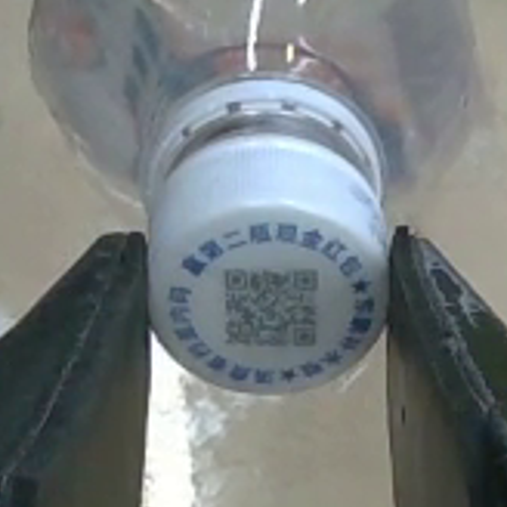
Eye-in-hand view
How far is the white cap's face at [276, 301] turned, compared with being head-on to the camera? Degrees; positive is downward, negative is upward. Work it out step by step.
Normal (right, down, forward): [0.02, 0.53, -0.85]
Result: 34
